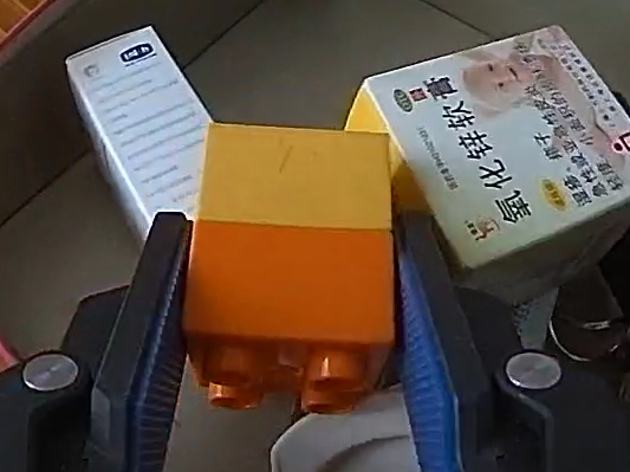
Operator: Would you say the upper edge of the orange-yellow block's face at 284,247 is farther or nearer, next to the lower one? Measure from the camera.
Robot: Farther
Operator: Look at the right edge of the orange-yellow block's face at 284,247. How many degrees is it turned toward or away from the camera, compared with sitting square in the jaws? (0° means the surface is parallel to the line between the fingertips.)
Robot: Toward by 2°
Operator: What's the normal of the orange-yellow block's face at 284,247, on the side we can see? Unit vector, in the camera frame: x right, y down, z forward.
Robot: x=0.02, y=-0.33, z=-0.94
